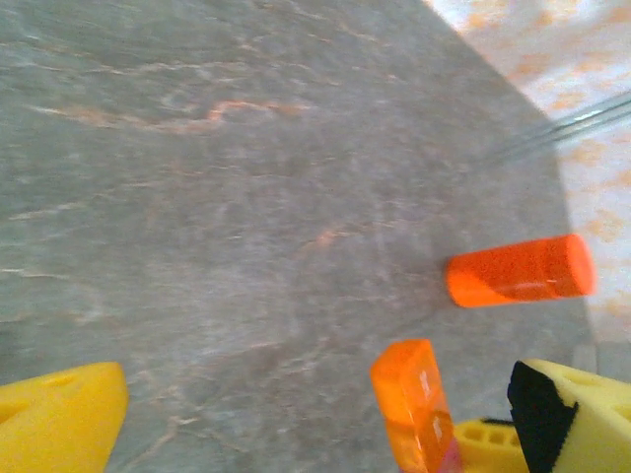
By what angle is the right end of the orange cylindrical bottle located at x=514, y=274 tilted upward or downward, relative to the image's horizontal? 9 degrees up
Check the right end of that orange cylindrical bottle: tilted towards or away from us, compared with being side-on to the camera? Towards
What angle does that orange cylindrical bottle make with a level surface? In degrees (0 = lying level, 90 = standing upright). 89 degrees
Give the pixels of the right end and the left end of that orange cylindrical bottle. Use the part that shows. x=592, y=262 and x=447, y=284
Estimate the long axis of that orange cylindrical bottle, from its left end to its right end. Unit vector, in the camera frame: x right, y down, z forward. x=0.63, y=-0.23, z=-0.74
